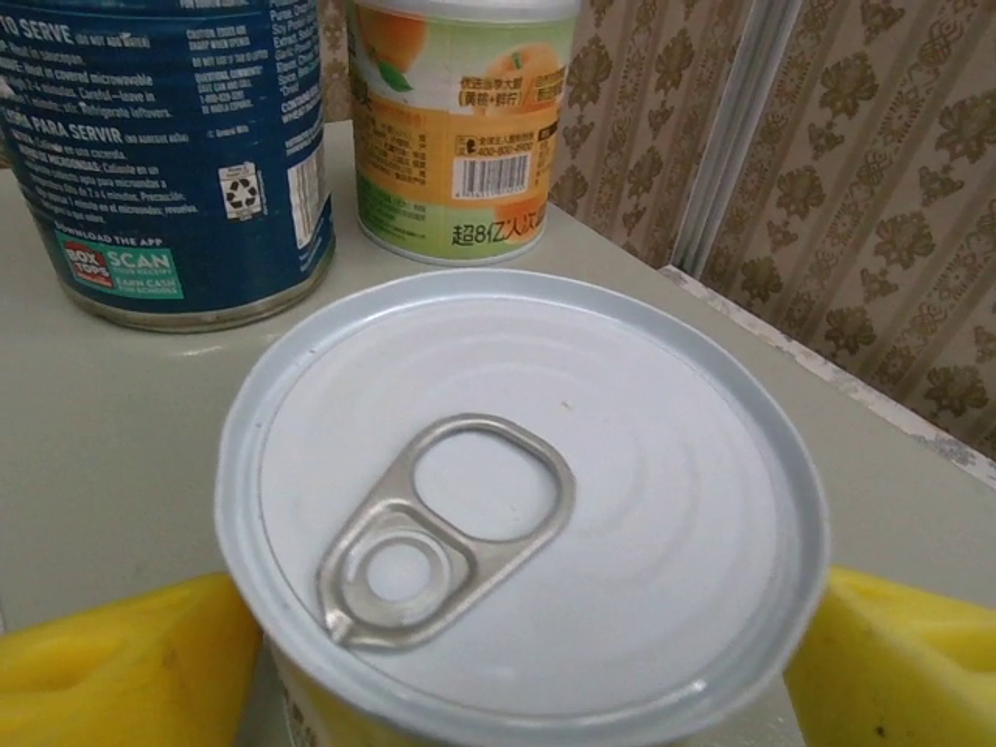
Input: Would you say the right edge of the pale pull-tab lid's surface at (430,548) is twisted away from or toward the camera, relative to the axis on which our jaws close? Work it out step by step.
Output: Normal (right, down, forward): x=0.13, y=-0.73, z=-0.67
Line between the fingertips: x=1.00, y=-0.02, z=-0.02
Result: away
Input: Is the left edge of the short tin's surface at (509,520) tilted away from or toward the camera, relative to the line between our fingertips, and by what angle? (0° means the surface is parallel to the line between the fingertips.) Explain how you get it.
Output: Normal (right, down, forward): x=0.08, y=-0.71, z=-0.70
Line between the fingertips: x=1.00, y=-0.02, z=-0.02
Result: 6 degrees toward
